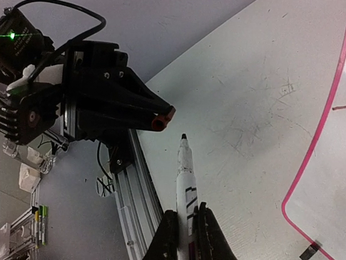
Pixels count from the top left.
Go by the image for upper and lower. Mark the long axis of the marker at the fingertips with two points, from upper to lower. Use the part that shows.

(185,134) and (187,259)

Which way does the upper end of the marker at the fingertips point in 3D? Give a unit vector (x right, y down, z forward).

[0.04, -0.59, 0.81]

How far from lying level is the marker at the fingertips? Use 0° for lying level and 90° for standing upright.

18°

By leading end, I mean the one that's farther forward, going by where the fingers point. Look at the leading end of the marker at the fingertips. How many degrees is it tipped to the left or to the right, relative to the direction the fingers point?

To the left by 1°

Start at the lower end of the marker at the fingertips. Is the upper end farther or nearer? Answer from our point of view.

Farther

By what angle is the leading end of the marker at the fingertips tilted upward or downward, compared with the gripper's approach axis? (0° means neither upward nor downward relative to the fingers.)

Upward by 4°

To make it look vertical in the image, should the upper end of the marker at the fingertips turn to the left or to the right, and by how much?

Turn it to the right by 1°

